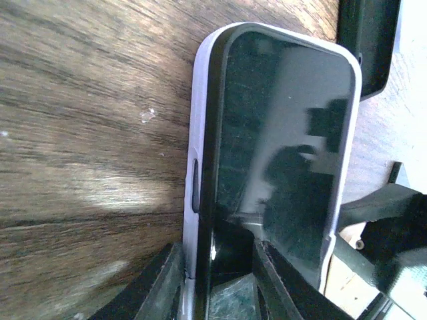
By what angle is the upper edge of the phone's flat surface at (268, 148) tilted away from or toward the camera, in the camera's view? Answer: toward the camera by 13 degrees
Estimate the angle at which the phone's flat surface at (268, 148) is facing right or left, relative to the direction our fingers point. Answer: right by 31 degrees
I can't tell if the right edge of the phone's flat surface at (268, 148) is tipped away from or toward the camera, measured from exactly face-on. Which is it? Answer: away from the camera
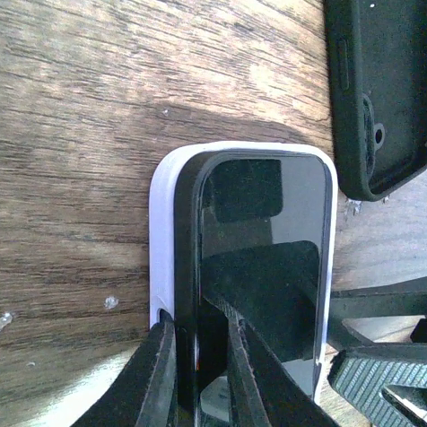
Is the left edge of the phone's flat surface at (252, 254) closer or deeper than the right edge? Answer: closer
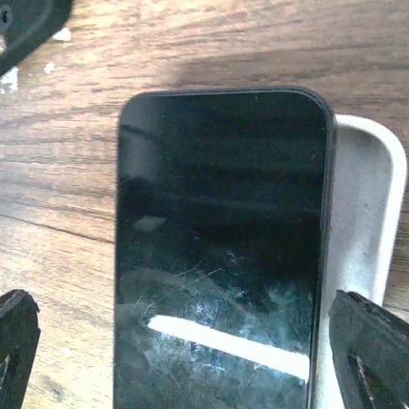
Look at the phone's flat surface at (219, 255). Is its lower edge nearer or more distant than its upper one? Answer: more distant
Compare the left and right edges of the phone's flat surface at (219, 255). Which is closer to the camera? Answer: the right edge
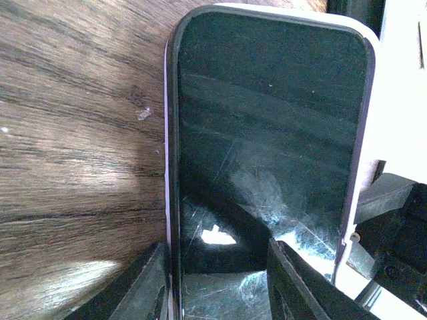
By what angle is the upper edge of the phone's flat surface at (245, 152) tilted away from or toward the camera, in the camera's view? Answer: toward the camera by 11 degrees
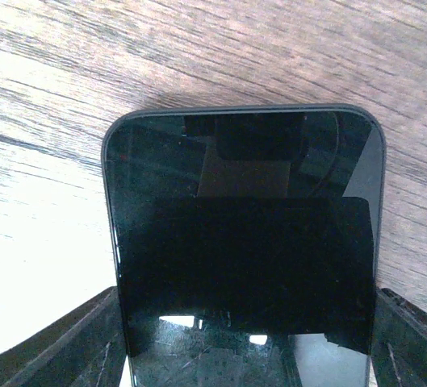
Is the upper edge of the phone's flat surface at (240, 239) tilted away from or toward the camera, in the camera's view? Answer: toward the camera
